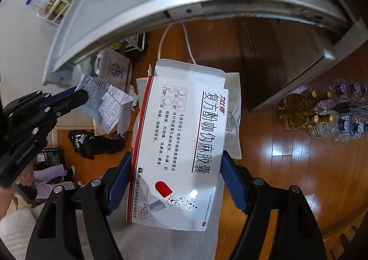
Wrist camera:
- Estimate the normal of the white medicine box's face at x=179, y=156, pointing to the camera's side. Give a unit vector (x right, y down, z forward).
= x=0.09, y=-0.07, z=-0.99
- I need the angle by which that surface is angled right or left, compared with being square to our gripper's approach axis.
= 3 degrees right.
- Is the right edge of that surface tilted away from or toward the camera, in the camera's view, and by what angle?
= 4 degrees away.
